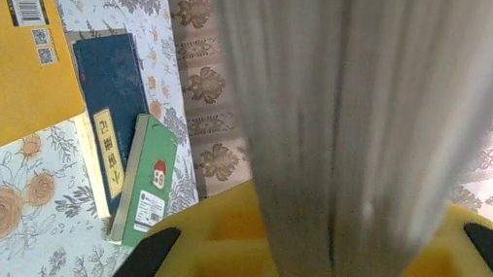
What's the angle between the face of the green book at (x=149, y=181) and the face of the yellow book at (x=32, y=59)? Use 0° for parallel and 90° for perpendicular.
5 degrees
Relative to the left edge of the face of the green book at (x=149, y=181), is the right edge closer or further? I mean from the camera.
further
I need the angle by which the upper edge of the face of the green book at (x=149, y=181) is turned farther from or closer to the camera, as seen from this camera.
3 degrees farther
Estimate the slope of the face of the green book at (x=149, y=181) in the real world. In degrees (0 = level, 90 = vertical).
3 degrees
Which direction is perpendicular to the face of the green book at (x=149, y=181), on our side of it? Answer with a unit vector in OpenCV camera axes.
(0.95, -0.08, -0.29)
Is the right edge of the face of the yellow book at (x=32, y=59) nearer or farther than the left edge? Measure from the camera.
farther
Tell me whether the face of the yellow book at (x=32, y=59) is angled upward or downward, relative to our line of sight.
up
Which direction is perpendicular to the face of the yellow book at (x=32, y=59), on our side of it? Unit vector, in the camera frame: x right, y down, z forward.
(0.94, -0.17, -0.29)
